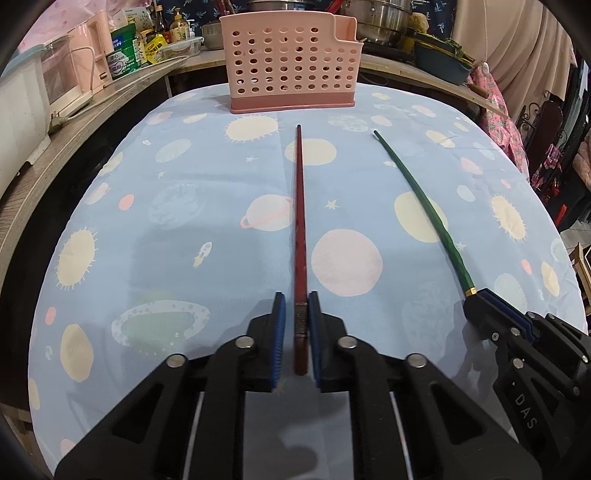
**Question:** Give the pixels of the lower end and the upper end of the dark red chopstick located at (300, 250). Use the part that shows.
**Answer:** (301, 374) and (298, 124)

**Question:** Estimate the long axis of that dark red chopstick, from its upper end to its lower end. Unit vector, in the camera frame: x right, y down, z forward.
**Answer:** x=0.00, y=0.83, z=-0.56

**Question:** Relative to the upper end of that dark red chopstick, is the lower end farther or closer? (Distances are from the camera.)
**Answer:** closer

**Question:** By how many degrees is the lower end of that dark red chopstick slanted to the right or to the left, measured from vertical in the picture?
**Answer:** right by 1 degree

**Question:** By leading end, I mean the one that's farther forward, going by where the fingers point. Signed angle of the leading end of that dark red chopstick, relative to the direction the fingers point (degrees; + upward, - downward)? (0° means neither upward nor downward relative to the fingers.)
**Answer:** 40

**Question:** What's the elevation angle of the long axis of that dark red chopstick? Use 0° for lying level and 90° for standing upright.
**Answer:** 0 degrees

